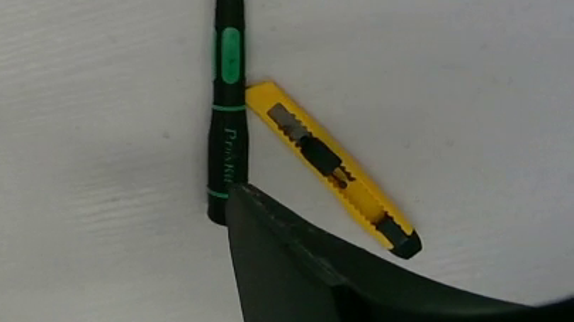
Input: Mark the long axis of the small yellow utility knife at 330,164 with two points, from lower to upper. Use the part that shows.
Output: 416,252 and 253,84
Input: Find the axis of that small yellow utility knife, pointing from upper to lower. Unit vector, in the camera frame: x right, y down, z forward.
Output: (0.63, 0.66, 0.41)
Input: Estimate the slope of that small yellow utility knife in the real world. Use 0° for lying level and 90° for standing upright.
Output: 2 degrees
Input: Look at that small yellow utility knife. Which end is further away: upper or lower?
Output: the lower end
